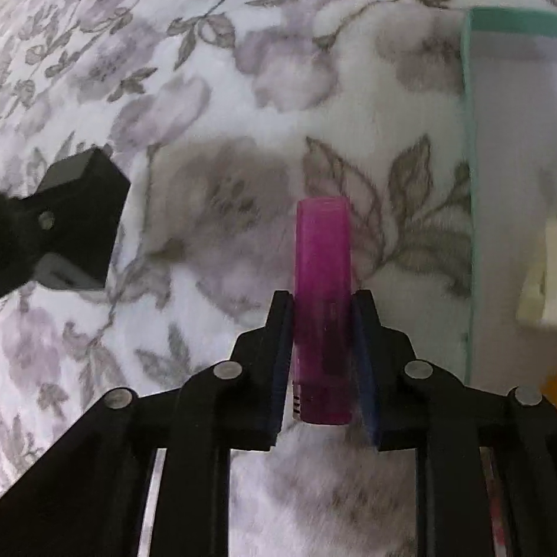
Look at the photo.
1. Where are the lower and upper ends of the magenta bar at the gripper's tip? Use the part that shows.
column 325, row 424 and column 319, row 197
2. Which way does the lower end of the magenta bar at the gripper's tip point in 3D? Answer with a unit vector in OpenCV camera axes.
(0.00, 0.99, -0.11)
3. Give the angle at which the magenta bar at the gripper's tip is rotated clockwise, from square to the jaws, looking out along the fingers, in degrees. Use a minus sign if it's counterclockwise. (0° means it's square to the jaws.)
-2
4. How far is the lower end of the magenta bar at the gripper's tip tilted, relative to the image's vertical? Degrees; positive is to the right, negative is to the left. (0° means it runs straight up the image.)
2
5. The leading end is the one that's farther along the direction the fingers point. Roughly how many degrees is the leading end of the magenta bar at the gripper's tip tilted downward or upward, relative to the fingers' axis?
57° up
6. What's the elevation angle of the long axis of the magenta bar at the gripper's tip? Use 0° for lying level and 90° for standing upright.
1°
